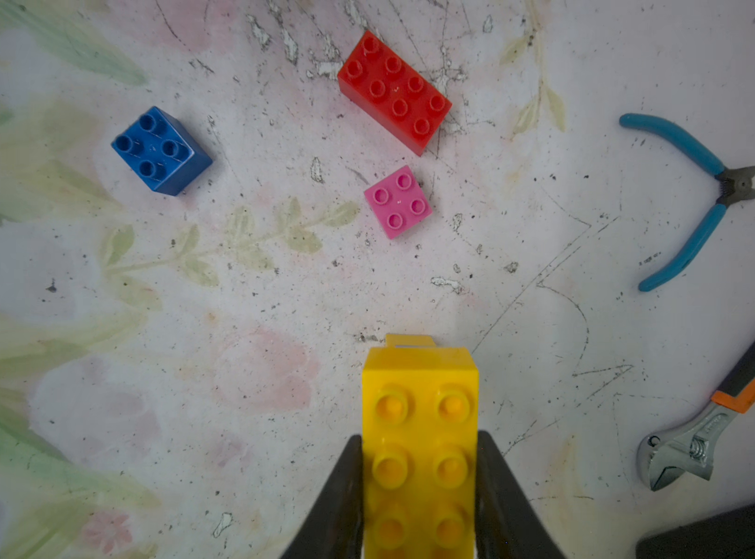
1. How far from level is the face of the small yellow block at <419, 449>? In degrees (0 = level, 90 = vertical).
6°.
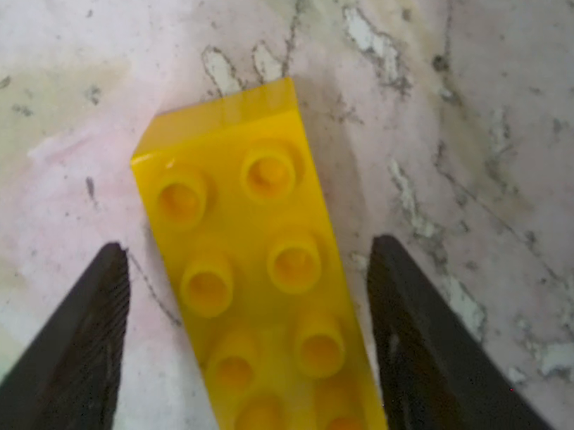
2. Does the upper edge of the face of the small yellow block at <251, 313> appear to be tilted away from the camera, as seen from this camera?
No.
